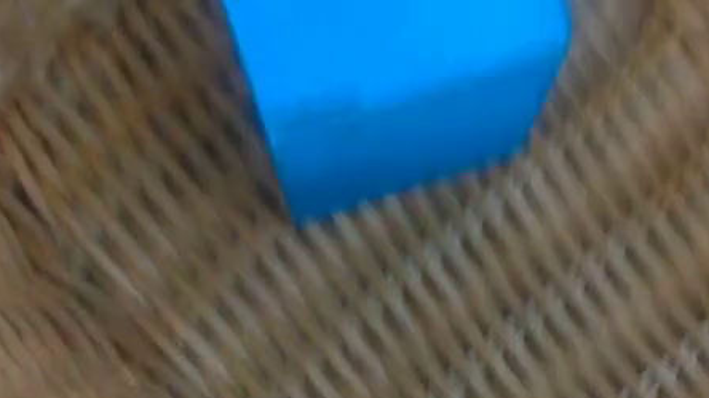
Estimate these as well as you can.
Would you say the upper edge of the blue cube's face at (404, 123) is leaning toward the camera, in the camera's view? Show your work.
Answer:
Normal (right, down, forward): (0.28, 0.91, -0.30)
Result: yep
